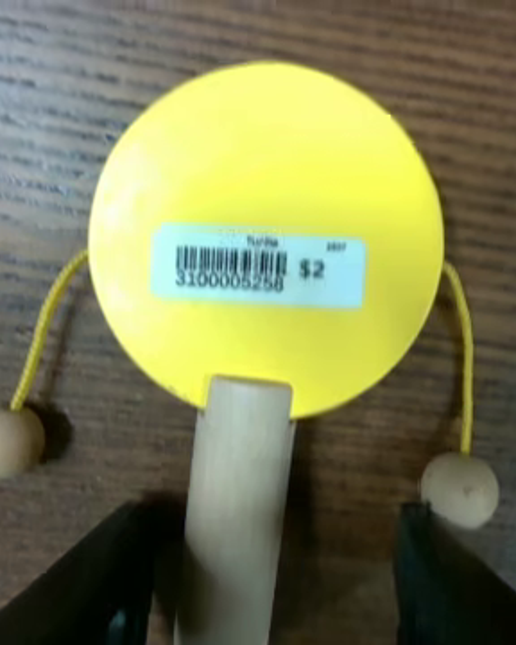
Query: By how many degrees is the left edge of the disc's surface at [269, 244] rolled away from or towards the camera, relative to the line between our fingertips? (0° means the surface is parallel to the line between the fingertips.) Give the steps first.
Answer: Normal (right, down, forward): (-0.03, 0.11, -0.99)
Line between the fingertips: (1.00, 0.01, -0.03)
Result: 0°
